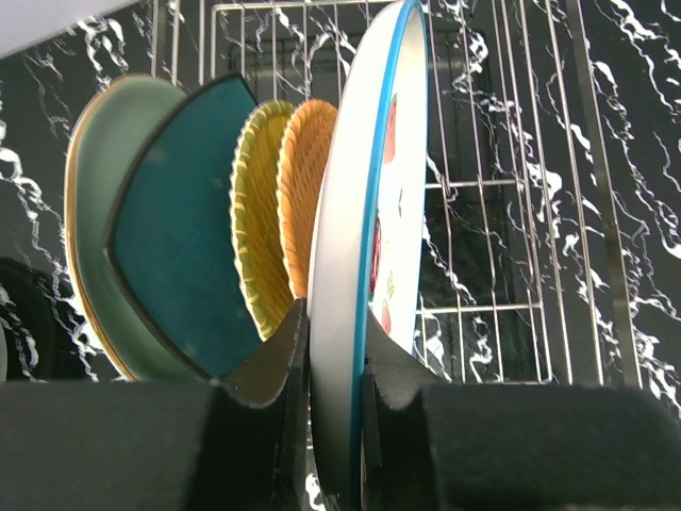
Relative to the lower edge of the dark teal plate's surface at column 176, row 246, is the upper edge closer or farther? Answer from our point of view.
farther
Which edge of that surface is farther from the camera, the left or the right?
right
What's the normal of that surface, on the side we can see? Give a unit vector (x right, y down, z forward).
x=0.94, y=-0.12, z=-0.33
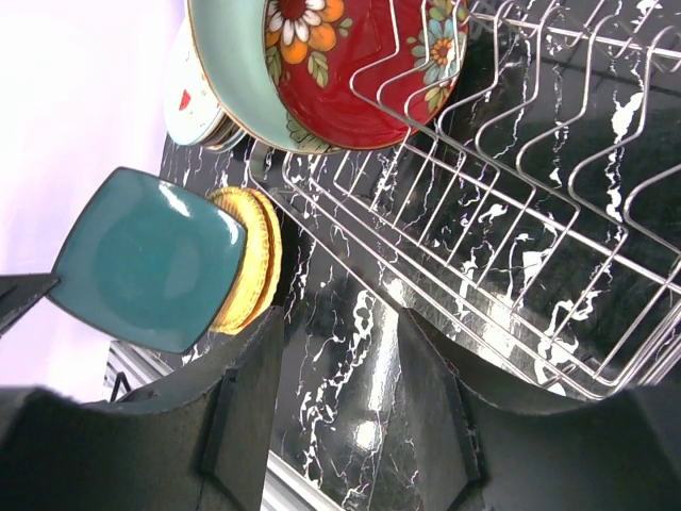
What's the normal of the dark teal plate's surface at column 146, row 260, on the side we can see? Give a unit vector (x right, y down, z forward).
x=0.25, y=-0.04, z=-0.97
